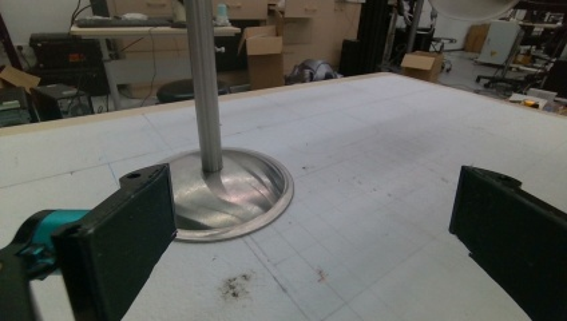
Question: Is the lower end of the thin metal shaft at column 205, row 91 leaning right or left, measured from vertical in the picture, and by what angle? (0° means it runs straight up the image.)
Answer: right by 5°

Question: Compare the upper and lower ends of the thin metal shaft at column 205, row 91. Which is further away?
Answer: lower

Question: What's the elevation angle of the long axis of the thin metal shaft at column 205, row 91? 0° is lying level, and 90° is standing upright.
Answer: 89°

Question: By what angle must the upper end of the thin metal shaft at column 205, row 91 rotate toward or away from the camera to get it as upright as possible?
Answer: 0°

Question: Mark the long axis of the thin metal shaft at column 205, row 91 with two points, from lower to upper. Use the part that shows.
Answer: column 213, row 171 and column 197, row 1

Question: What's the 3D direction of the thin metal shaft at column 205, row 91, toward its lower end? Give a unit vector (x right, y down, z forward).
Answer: (-0.04, 0.87, 0.49)

